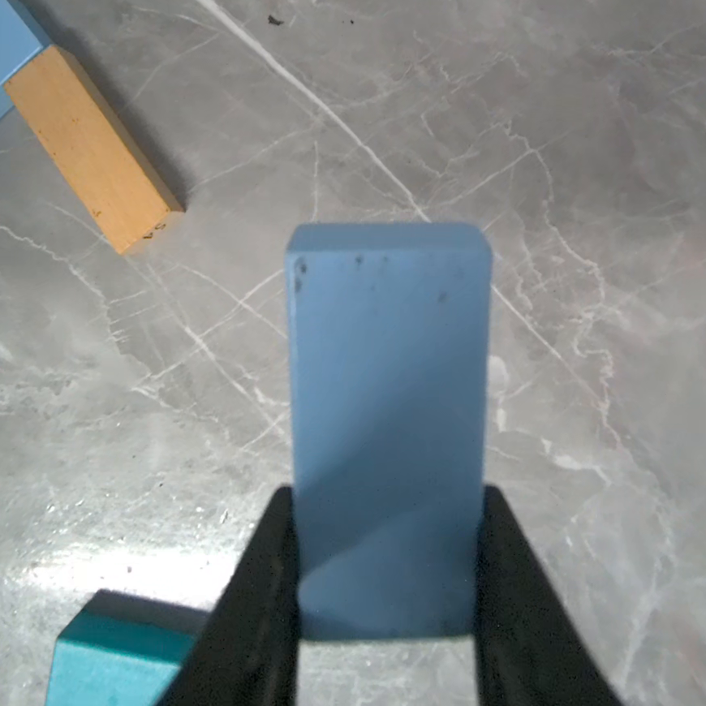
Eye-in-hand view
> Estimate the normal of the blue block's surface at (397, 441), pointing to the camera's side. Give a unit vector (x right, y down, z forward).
x=-0.01, y=0.40, z=-0.92
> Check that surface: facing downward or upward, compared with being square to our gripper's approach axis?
up
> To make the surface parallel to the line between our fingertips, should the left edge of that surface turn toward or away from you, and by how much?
0°
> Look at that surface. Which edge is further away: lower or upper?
lower
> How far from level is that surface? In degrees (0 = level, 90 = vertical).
14°
